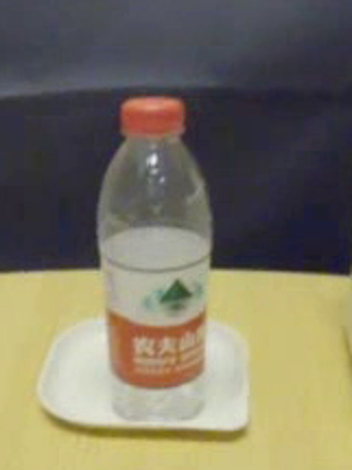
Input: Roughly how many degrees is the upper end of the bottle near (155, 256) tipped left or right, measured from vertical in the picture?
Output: 1° left
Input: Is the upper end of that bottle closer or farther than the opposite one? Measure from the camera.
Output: Closer
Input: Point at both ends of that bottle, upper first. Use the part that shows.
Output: (150, 97) and (159, 420)
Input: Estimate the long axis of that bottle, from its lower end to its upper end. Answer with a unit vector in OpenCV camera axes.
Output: (0.00, -0.96, -0.28)
